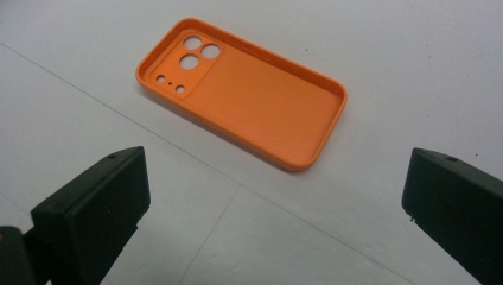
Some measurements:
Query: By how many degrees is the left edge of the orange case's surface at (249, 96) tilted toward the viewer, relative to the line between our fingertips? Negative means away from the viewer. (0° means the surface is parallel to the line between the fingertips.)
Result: -4
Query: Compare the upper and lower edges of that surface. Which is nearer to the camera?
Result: Lower
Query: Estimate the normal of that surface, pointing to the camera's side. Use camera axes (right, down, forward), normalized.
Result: (-0.05, -0.38, -0.93)
